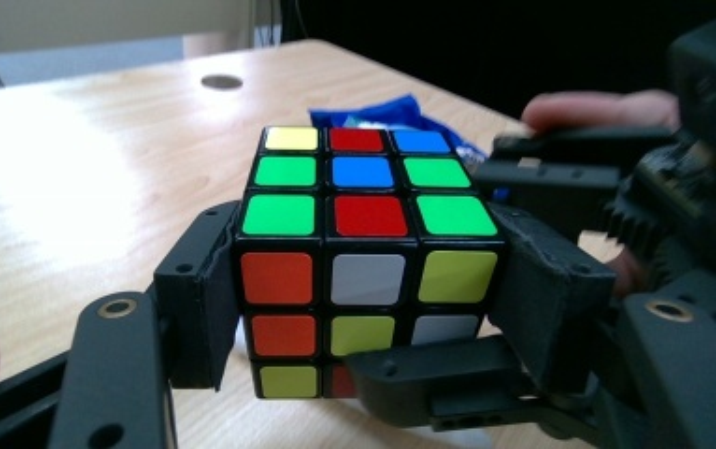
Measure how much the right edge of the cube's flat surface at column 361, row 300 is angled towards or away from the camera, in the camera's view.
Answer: 7° away.
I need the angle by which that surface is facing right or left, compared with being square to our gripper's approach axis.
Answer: 0°.
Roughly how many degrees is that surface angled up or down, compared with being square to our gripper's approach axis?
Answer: 15° down.
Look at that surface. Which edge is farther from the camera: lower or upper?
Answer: Lower.
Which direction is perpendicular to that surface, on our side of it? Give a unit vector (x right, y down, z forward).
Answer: x=0.09, y=0.53, z=-0.84
